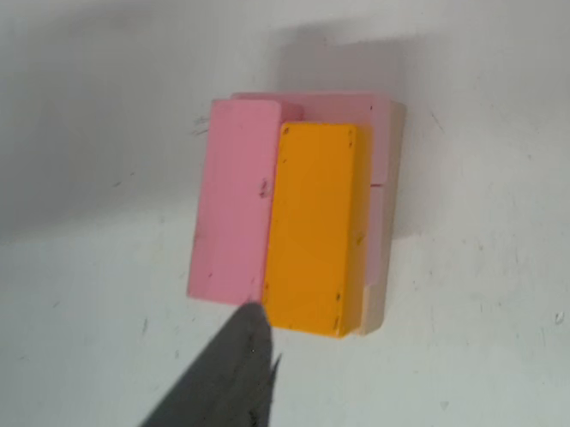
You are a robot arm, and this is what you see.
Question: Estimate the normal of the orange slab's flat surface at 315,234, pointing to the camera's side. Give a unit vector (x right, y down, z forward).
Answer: (-0.46, 0.05, -0.88)

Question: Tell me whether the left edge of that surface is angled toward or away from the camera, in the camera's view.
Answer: away

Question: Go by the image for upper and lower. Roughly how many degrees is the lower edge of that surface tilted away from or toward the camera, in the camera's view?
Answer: 5° away

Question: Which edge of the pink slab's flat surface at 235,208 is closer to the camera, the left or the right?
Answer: right

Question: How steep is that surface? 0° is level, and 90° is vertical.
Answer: 1°

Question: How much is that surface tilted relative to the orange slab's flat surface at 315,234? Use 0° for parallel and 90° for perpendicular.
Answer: 4°

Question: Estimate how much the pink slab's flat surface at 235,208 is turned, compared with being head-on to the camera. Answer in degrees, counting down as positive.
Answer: 1

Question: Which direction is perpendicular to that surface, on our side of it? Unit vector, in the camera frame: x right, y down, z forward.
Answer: (-0.52, 0.03, -0.85)

